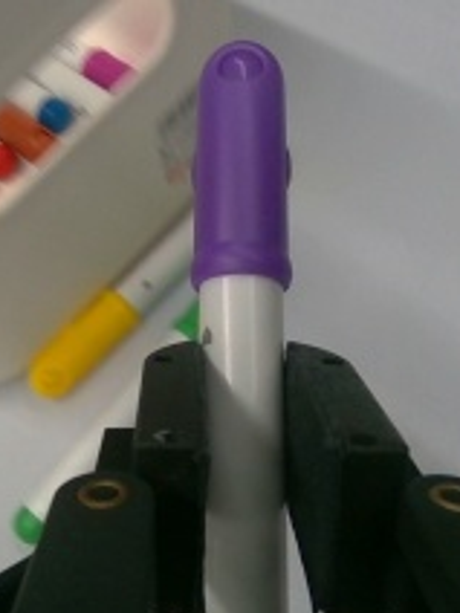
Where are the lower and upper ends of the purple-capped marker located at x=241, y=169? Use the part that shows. x=244, y=286 and x=238, y=41
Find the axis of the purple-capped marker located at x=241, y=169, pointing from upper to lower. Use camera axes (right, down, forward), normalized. x=0.02, y=0.97, z=-0.23
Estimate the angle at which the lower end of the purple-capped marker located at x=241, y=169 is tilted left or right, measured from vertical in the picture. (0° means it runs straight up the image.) 1 deg right.
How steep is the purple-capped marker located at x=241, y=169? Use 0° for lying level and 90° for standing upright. 13 deg.
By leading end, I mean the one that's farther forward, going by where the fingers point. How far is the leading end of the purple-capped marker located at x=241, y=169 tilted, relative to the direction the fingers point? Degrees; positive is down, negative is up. -63
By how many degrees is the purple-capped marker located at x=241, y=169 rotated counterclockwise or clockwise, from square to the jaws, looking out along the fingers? 1 deg counterclockwise.
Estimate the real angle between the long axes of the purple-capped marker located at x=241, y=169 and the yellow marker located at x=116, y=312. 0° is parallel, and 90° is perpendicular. 44 deg.
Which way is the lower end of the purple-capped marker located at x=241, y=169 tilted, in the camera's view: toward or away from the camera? Toward.
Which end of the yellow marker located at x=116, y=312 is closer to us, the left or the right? Left.
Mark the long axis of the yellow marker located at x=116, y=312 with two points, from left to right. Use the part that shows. x=35, y=391 and x=196, y=233
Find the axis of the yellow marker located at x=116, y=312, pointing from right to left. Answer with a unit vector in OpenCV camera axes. x=-0.66, y=0.68, z=-0.32
